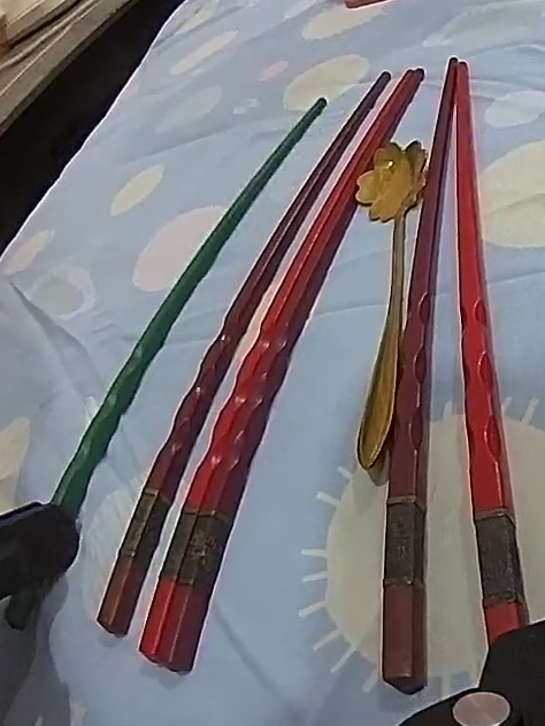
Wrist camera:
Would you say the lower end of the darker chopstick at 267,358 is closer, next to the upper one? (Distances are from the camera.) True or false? True
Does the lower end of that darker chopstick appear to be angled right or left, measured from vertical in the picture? Left
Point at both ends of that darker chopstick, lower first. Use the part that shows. 165,667 and 416,67
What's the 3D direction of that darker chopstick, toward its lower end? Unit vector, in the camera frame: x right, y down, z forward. (-0.34, 0.80, -0.50)
